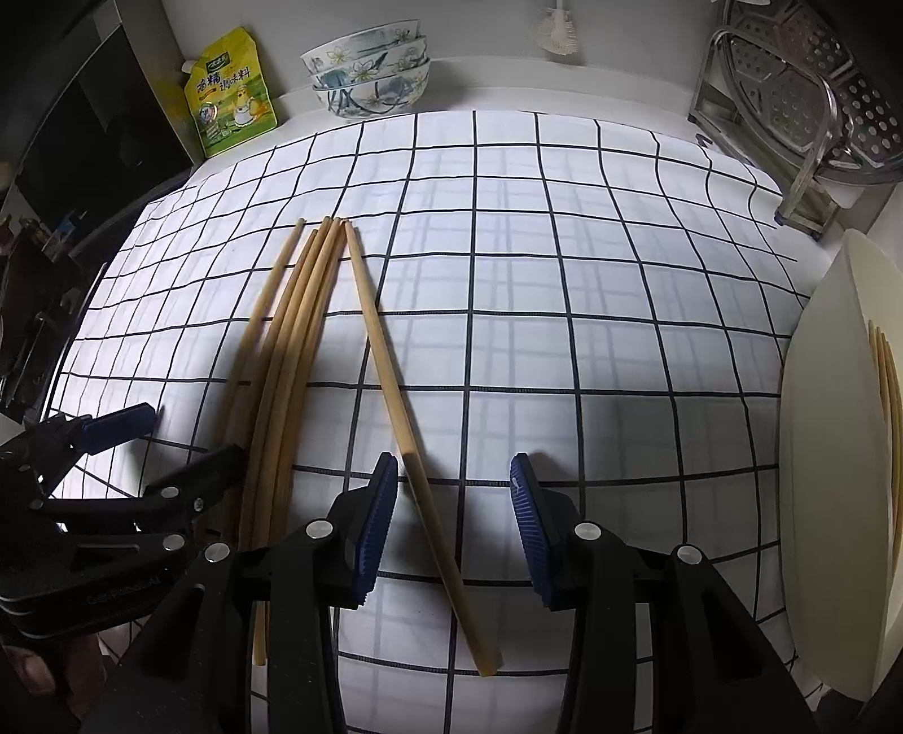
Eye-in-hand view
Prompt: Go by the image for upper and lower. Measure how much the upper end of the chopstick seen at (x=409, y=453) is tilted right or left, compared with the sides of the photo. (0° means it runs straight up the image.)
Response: Left by 17 deg.

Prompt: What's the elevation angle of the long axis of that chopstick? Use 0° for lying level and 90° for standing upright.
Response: 1 deg.

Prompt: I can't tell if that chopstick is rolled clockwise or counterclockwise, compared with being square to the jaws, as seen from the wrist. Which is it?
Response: Counterclockwise.

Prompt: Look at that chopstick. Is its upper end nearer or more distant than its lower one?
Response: More distant.

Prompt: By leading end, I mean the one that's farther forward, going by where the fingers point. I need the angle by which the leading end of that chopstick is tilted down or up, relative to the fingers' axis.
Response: Up by 51 deg.

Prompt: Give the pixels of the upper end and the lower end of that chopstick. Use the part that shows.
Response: (x=349, y=221) and (x=489, y=676)

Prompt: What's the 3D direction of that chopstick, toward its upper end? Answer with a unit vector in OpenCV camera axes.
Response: (-0.32, -0.84, 0.44)

